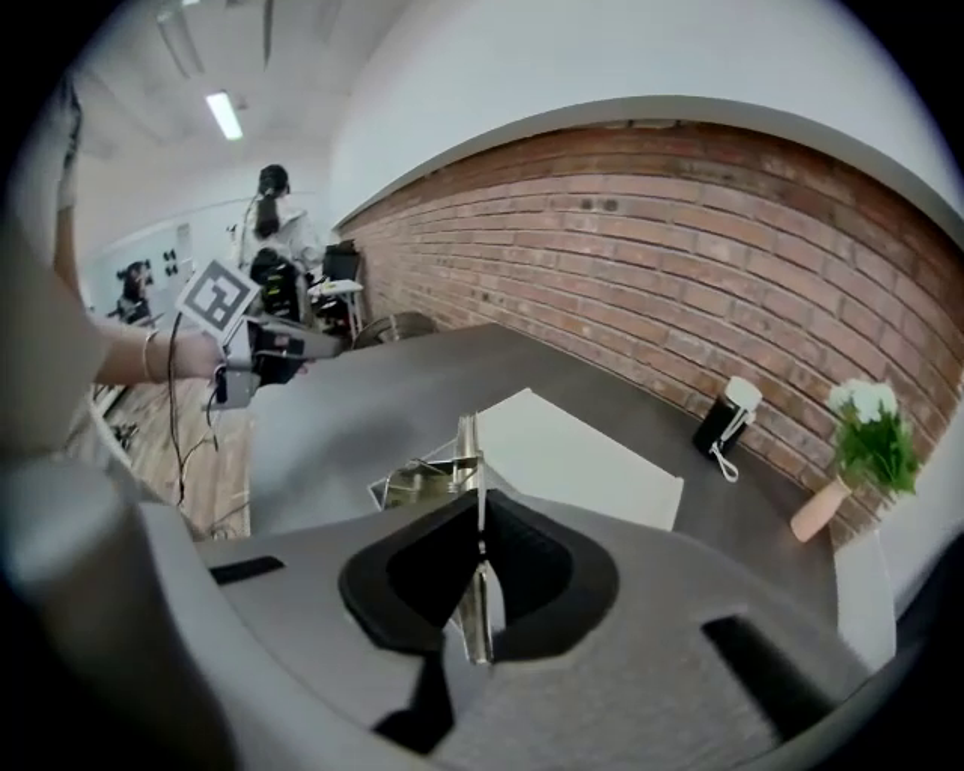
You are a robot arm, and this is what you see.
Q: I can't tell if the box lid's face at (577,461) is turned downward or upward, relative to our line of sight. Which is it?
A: Upward.
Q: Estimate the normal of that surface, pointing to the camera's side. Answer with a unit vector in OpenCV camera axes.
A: [0.04, -0.82, -0.58]
